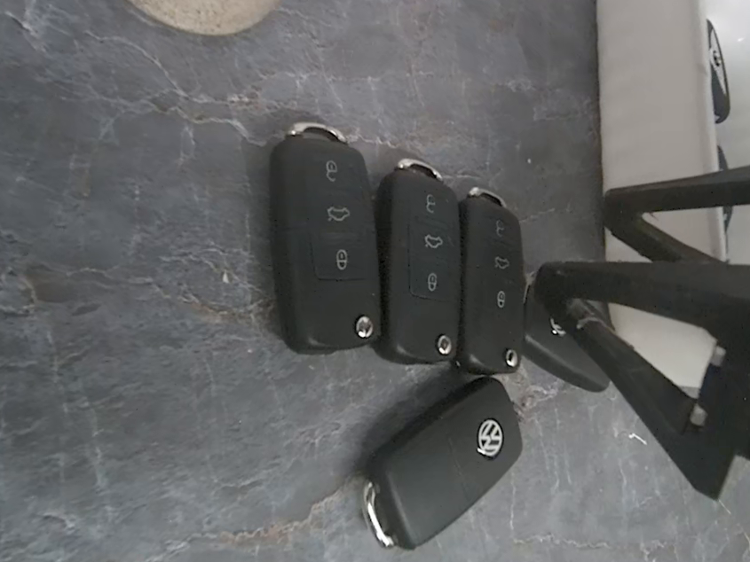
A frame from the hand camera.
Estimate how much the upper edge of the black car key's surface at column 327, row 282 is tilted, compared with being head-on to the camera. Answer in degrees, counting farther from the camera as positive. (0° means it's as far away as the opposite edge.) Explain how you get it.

Normal (right, down, forward): (0.57, -0.12, -0.81)
Result: 8

